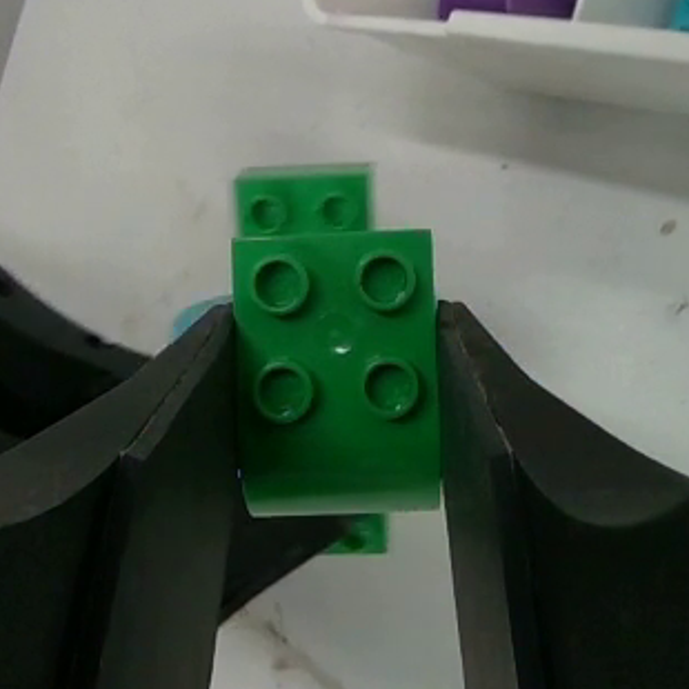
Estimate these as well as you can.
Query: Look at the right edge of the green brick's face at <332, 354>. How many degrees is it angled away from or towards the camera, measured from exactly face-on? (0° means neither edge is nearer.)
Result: towards by 7°
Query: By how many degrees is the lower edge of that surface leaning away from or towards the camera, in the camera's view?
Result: away by 2°
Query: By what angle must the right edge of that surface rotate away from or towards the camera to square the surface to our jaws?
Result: turn it away from the camera by 4°
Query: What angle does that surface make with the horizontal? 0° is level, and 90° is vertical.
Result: 37°
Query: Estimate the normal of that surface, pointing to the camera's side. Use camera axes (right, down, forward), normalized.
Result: x=-0.11, y=0.02, z=-0.99
